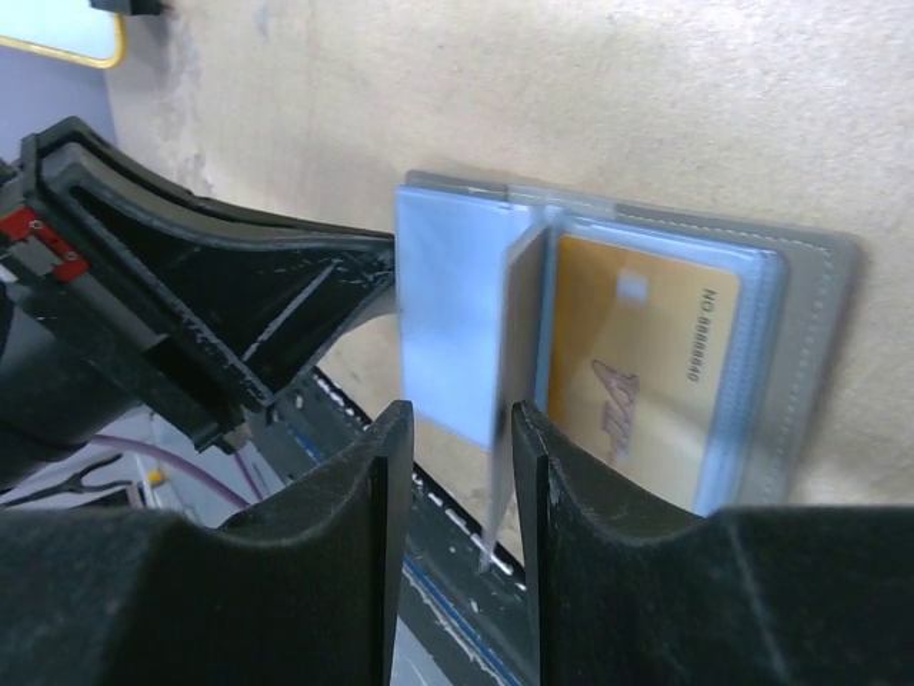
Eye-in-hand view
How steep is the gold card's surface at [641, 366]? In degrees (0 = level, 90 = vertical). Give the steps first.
Normal (right, down, forward): (-0.73, 0.31, -0.61)
Up: (-0.75, 0.26, -0.62)
Result: 3 degrees
